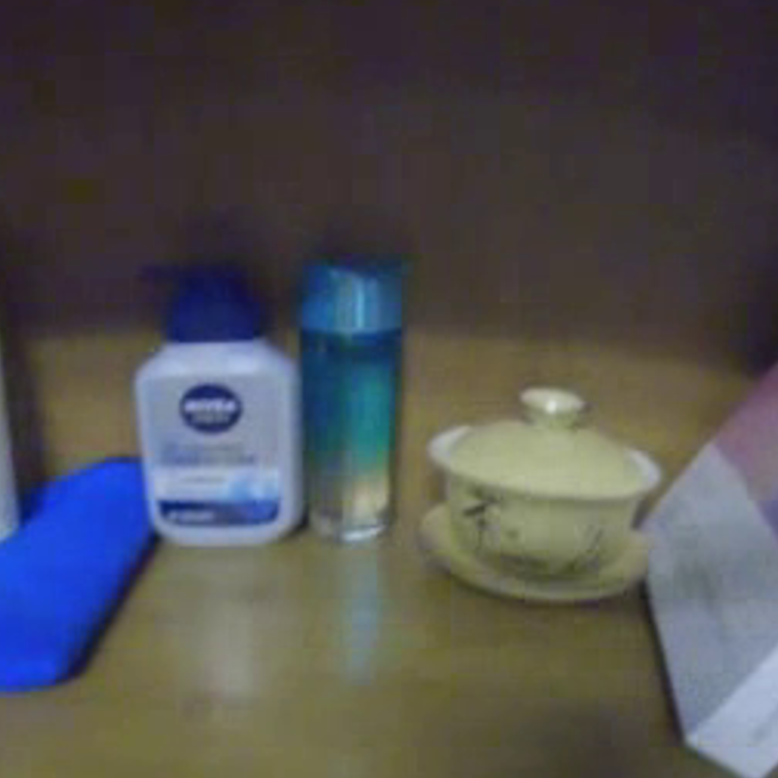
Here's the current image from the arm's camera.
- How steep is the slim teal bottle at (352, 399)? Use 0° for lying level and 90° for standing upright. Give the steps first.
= Ends: upper (356, 261); lower (348, 541)
Axis, lower to upper (right, down, forward): [0.05, -0.94, -0.34]
Up: [0.03, -0.96, -0.28]
Result: 86°
